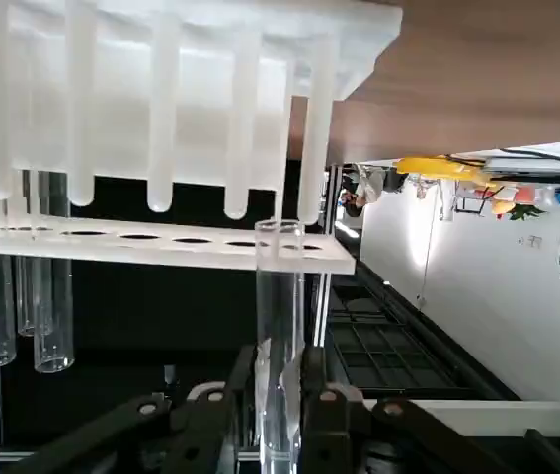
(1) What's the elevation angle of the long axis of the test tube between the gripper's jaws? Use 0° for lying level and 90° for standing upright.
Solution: 84 degrees
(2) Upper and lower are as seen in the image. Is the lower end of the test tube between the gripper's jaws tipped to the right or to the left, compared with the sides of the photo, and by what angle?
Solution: To the left by 1 degree
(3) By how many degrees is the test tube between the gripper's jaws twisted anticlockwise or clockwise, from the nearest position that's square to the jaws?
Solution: Clockwise by 1 degree
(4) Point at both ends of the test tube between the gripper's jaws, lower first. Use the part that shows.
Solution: (277, 473) and (280, 220)
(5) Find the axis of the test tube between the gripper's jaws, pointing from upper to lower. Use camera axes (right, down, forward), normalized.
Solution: x=-0.02, y=1.00, z=0.06
